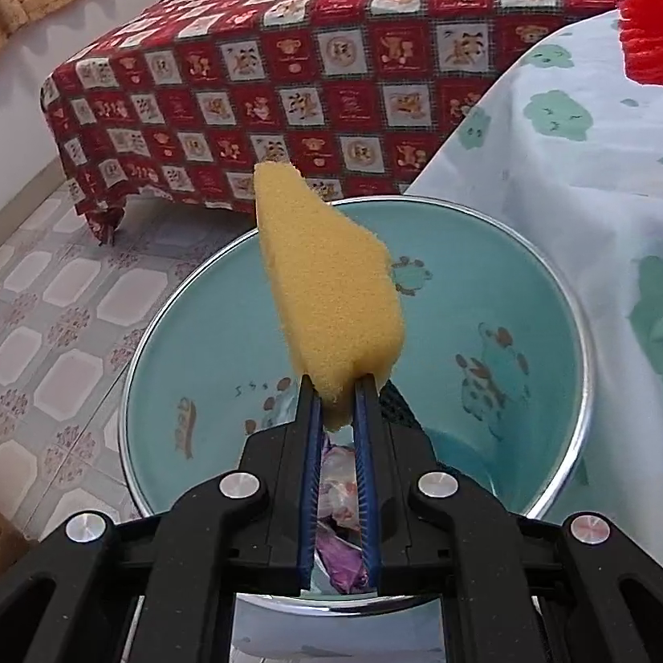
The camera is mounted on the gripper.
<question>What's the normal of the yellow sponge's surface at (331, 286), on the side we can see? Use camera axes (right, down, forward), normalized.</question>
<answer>(0.17, -0.59, -0.79)</answer>
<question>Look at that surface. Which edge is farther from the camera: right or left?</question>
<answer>The right edge</answer>
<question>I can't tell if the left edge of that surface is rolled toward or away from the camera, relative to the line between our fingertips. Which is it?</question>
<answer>Toward the camera</answer>
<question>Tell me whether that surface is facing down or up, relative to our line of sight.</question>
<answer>Up</answer>
